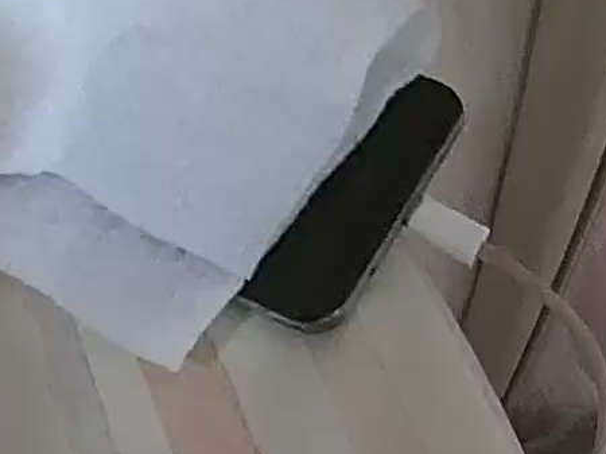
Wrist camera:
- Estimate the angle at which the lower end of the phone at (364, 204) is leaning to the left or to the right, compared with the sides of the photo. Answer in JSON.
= {"direction": "left", "degrees": 35}
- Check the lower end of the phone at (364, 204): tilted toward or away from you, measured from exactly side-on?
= Toward
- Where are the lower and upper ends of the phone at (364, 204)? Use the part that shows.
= (280, 326) and (446, 85)
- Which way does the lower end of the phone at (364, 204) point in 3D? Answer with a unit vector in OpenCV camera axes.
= (-0.52, 0.75, -0.42)
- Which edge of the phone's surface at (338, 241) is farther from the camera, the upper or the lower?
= The upper edge
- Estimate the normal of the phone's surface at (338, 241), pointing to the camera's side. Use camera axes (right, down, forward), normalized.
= (0.17, -0.35, -0.92)
